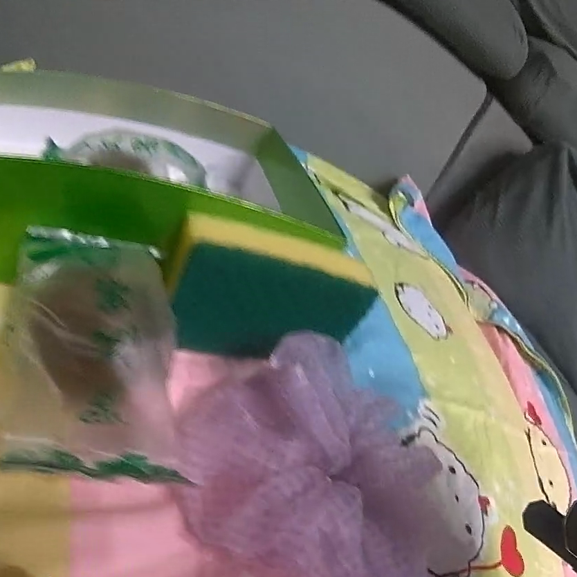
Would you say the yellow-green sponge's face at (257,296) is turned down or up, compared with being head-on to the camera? down
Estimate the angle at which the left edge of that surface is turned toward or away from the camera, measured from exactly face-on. 12° toward
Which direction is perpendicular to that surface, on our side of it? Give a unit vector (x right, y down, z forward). [0.21, 0.61, -0.76]
